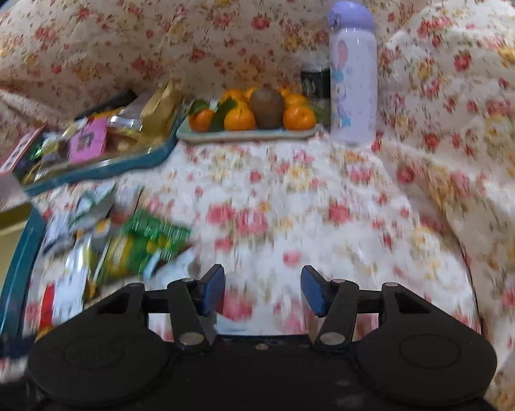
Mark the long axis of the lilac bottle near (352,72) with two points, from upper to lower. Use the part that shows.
(346,1) and (353,144)

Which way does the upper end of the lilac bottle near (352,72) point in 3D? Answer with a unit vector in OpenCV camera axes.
(-0.09, -0.87, -0.48)

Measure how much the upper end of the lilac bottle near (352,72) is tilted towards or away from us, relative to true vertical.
Away from us by 16°

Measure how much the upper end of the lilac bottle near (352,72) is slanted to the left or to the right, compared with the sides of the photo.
To the left by 3°

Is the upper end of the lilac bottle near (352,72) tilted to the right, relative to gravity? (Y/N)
N

